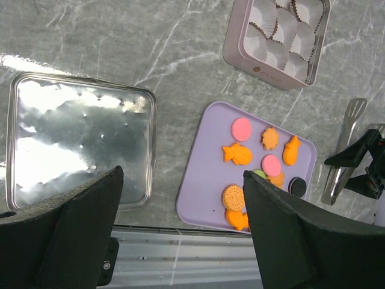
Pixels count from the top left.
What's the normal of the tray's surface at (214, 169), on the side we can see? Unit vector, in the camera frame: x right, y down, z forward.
[0.43, 0.07, -0.90]
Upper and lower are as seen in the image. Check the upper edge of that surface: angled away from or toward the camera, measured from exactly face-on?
toward the camera
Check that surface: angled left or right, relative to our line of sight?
right
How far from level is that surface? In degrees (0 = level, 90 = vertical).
1 degree
